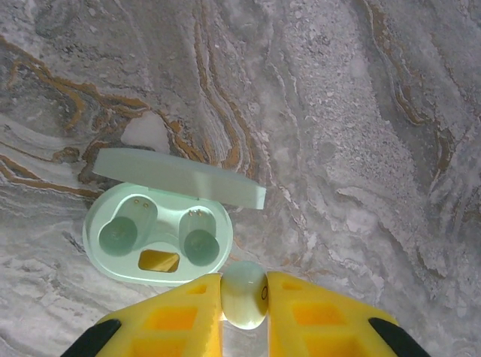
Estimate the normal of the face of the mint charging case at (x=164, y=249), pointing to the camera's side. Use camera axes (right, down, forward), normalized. [0.34, 0.01, -0.94]
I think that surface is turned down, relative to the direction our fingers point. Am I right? No.
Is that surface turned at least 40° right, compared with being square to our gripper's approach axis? No.
